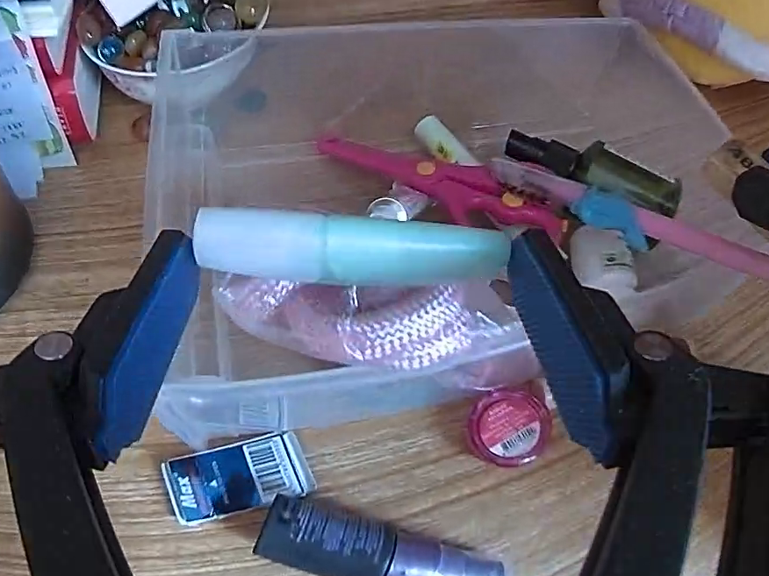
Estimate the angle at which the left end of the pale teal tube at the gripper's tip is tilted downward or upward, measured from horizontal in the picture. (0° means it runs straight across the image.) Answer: 4 deg up
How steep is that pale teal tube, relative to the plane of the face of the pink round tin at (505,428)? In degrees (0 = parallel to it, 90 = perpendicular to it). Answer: 0 deg
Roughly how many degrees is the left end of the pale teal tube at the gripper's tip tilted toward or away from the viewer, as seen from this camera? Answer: 3 deg toward
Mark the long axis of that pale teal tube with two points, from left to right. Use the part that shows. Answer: (190,234) and (509,259)
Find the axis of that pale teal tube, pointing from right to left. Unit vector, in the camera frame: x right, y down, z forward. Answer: [-0.99, -0.06, -0.12]
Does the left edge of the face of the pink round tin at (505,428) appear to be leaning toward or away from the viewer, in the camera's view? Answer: toward
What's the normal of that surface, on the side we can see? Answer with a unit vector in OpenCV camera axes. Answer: [0.14, -0.36, -0.92]
